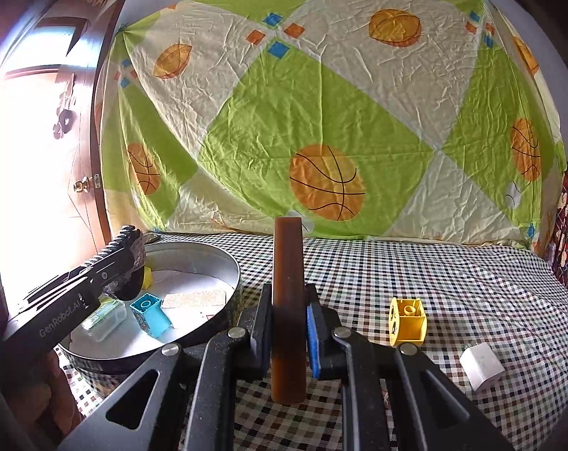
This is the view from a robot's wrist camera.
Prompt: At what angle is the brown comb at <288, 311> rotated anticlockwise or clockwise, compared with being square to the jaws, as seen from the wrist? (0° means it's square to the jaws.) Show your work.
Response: Ends: upper <286, 217>; lower <291, 404>
Axis, lower to upper (right, down, forward): [-0.02, -0.86, 0.51]
Fingers: [0.01, -0.22, 0.98]
Result: 2° anticlockwise

